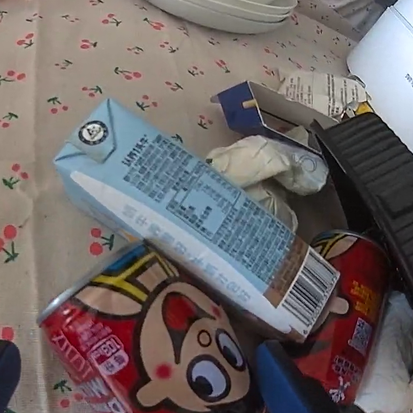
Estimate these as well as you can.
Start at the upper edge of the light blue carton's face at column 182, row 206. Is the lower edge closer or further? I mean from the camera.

Closer

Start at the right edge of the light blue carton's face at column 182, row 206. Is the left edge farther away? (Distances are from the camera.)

No

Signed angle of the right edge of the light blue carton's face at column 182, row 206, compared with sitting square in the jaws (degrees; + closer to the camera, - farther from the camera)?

-8

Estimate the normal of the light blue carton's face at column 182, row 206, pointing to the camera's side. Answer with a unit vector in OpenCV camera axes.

x=0.35, y=-0.32, z=-0.88

